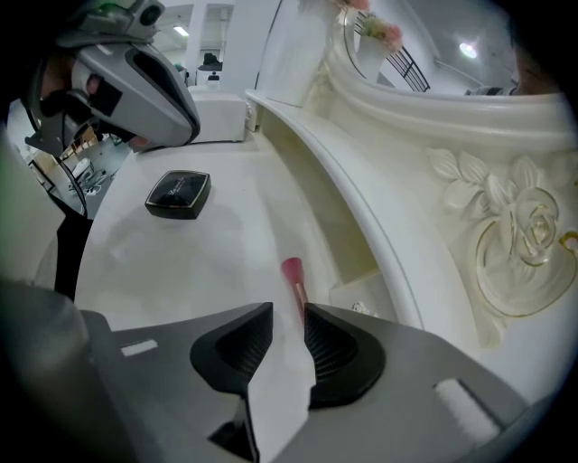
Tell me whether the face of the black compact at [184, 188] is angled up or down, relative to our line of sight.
Up.
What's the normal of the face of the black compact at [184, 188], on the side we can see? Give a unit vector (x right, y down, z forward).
(0.31, -0.51, -0.80)
